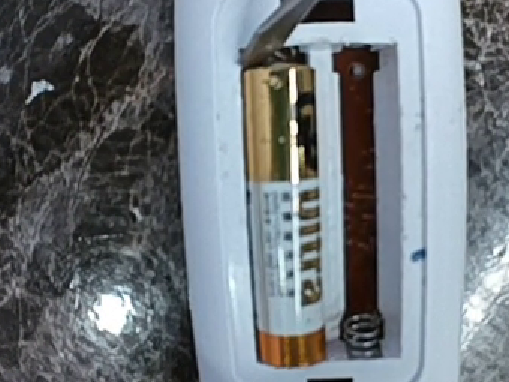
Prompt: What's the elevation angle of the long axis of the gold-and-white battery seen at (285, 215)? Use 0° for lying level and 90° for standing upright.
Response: 2 deg

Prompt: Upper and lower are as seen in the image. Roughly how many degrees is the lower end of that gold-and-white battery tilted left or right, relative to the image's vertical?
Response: right by 3 deg

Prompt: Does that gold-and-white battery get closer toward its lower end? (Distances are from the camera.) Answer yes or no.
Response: no

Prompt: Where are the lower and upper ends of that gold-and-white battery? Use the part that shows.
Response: (295, 367) and (277, 63)

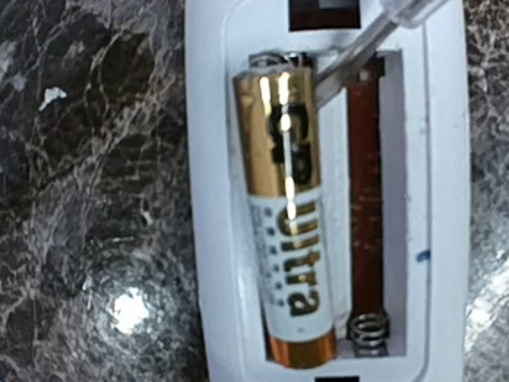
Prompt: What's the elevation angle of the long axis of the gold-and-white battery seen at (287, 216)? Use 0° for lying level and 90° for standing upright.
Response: 9 deg

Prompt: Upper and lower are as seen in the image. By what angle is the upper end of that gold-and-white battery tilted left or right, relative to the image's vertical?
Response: left by 6 deg

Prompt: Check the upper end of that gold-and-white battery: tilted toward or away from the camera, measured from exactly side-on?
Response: toward the camera

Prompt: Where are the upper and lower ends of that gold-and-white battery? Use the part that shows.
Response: (273, 63) and (303, 368)

